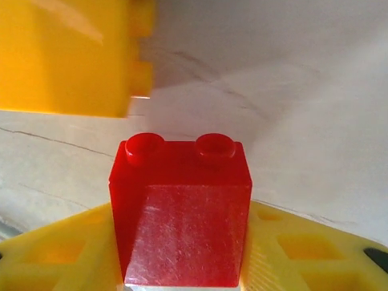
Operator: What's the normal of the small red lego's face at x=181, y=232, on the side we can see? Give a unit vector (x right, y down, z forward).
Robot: [-0.02, 0.55, -0.83]
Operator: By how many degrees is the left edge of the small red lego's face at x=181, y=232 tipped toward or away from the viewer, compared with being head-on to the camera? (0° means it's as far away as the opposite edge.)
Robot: 5 degrees away
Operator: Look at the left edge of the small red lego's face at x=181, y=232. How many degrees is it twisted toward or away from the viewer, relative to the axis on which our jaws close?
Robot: 4 degrees away
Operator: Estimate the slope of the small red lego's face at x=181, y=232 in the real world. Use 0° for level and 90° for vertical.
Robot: 1 degree
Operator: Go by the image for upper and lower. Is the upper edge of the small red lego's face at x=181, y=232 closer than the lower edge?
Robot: yes
